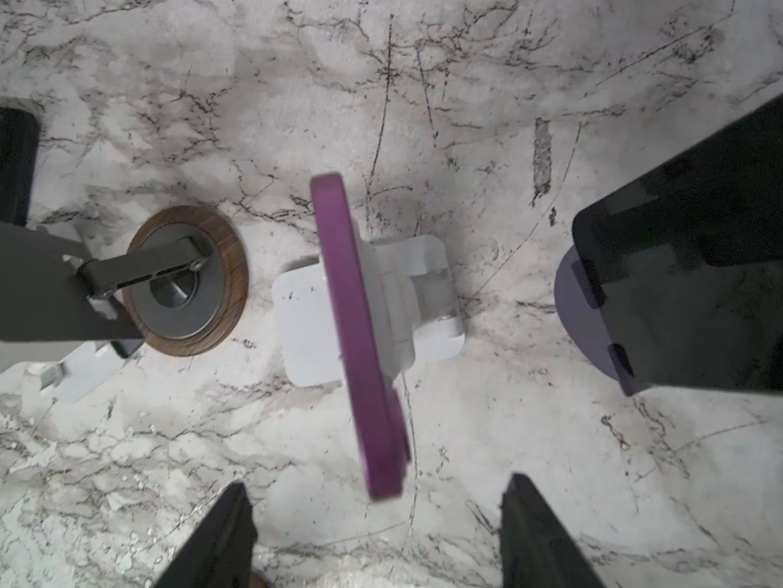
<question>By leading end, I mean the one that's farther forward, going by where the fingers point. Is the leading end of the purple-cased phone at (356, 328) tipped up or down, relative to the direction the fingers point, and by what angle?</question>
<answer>56° up</answer>
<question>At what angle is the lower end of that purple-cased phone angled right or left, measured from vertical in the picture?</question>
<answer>12° right</answer>
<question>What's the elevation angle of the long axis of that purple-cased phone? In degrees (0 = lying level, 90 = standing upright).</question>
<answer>0°</answer>
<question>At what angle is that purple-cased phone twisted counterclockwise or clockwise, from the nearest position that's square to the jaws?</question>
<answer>15° counterclockwise</answer>
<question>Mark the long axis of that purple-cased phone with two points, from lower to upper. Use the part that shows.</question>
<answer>(391, 498) and (323, 175)</answer>
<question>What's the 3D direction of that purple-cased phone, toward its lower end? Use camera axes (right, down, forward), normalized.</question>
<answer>x=0.23, y=0.97, z=-0.01</answer>
